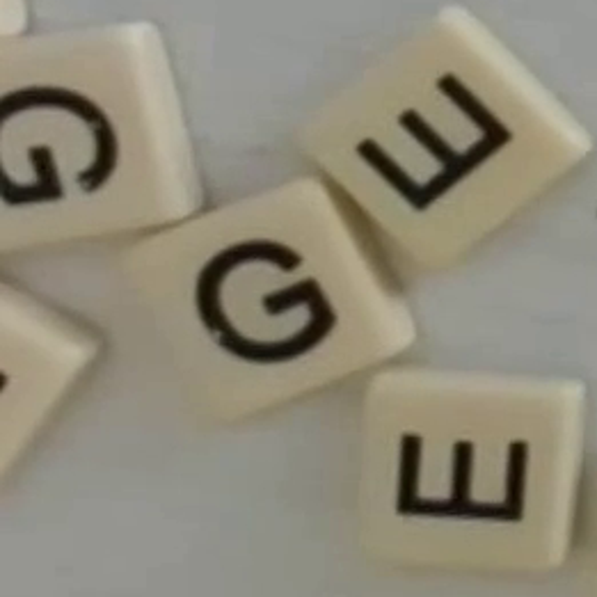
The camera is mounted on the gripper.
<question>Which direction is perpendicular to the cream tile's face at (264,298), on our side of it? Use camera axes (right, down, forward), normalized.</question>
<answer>[-0.44, 0.30, -0.85]</answer>
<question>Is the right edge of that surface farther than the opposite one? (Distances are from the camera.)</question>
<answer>no</answer>
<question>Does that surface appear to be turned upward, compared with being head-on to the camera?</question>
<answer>no</answer>
